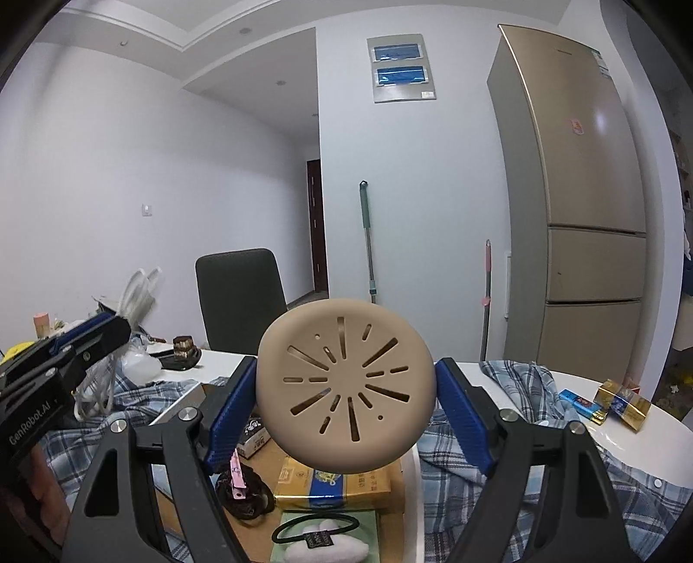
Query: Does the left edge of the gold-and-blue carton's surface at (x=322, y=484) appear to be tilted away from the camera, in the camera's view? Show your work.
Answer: Normal (right, down, forward): x=-0.13, y=-0.98, z=-0.13
Result: yep
